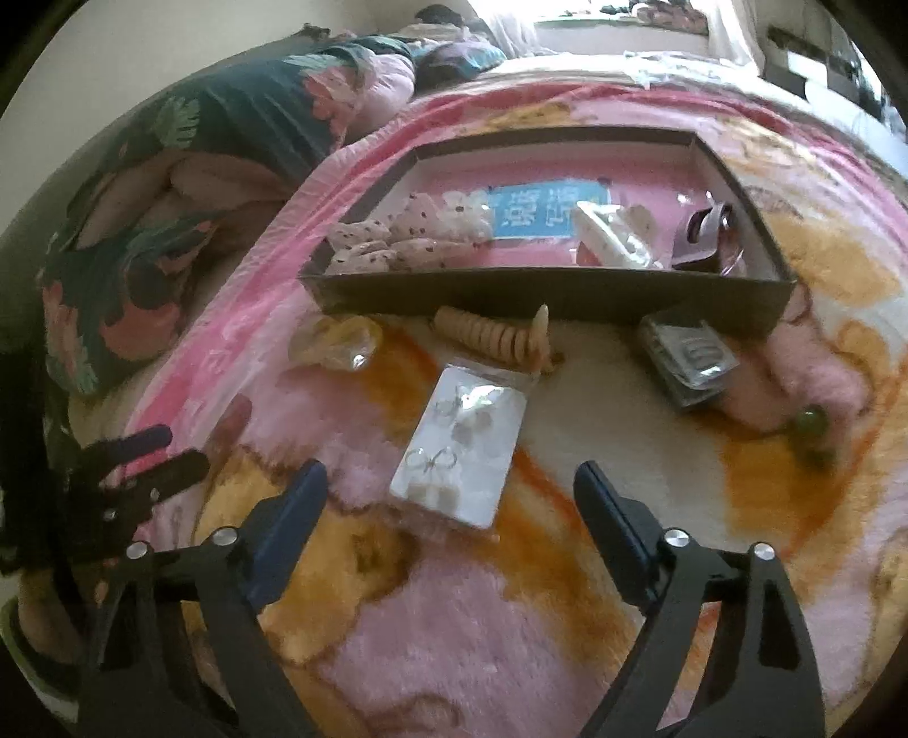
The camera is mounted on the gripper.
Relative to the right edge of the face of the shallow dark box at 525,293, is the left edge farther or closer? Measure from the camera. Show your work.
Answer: Normal (right, down, forward): [-0.28, 0.83, -0.49]
Result: Farther
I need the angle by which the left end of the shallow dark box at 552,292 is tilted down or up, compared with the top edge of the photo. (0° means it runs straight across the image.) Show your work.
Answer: Ends: left 303,300; right 794,315
Result: 2 degrees up
